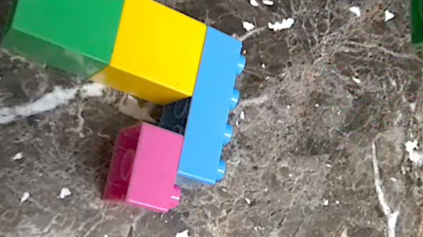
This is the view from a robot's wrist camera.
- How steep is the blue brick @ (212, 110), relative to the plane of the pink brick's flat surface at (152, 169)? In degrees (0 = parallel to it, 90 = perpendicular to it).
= 0°
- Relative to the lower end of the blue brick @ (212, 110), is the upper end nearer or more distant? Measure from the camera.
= more distant
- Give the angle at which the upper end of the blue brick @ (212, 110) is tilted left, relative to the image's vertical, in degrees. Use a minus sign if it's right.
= -11
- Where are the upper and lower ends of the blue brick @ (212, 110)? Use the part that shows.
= (228, 31) and (197, 187)
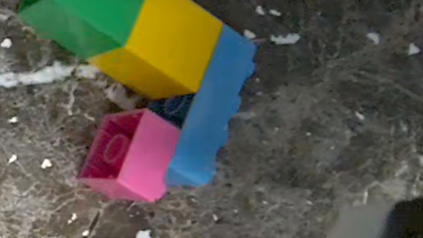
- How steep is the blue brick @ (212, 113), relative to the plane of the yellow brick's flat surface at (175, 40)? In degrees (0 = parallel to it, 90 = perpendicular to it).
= 1°
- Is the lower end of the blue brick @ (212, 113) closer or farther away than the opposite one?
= closer
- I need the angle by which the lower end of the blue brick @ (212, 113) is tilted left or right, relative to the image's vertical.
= 21° left
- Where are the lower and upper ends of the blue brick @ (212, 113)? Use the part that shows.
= (182, 190) and (243, 31)
